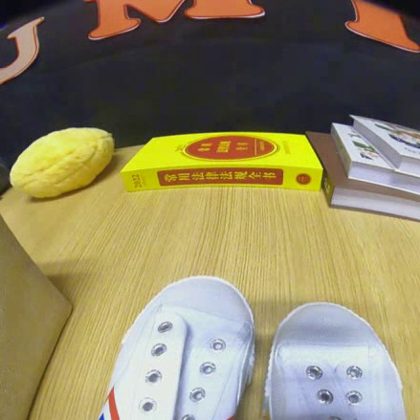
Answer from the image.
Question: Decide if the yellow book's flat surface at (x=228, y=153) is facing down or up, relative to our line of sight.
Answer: up

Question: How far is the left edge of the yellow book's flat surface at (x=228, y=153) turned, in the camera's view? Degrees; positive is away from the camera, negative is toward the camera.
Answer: 6

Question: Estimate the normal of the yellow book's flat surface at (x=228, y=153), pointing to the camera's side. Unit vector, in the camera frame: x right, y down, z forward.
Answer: (-0.08, -0.83, -0.55)

